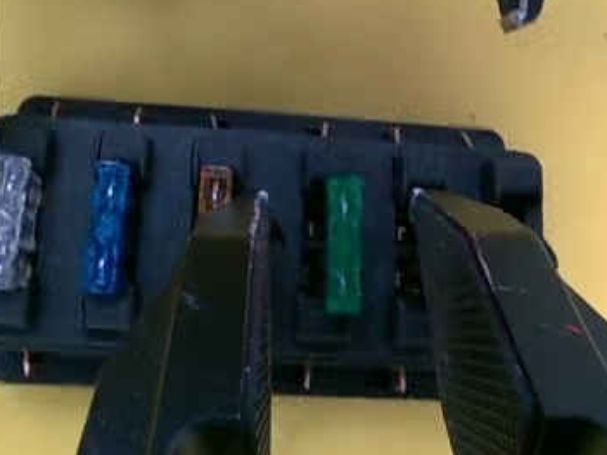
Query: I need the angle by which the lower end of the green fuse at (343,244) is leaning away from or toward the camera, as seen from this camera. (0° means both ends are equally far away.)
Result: 7° toward
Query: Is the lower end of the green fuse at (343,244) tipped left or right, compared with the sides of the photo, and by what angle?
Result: 0°
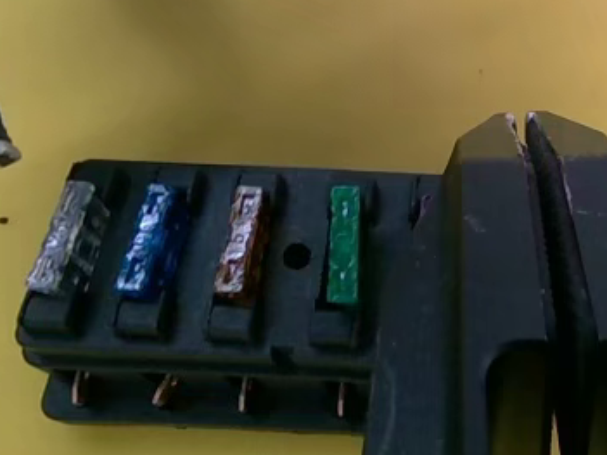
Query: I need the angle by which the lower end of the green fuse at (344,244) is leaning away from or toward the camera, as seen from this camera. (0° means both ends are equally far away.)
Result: 21° toward
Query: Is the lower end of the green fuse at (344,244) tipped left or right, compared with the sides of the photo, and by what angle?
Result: 3° left
